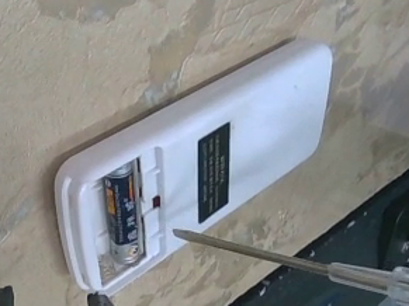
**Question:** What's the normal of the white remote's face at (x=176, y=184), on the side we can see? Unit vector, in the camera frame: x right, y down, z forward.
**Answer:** (0.67, 0.36, -0.64)

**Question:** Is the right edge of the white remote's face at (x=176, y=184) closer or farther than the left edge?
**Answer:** farther

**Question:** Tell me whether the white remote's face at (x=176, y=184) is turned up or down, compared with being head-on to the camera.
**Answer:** down

